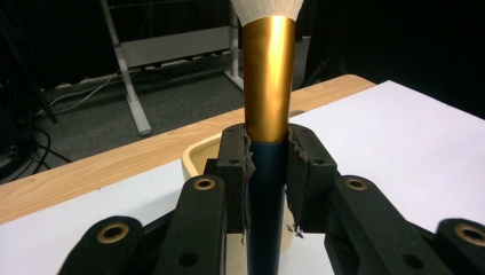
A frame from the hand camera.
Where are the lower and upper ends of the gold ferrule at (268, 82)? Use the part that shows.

(267, 142) and (270, 16)

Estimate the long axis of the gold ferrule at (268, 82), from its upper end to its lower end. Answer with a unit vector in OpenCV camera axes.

[0.01, 0.96, 0.28]

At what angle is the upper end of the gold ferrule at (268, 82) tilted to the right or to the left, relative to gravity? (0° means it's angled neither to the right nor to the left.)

left by 4 degrees

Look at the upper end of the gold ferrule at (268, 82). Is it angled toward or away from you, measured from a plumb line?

away

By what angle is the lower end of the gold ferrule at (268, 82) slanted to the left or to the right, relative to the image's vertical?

left by 1 degree

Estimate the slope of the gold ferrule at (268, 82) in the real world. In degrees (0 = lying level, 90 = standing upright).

67 degrees

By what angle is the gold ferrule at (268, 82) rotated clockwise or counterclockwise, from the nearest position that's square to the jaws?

0 degrees

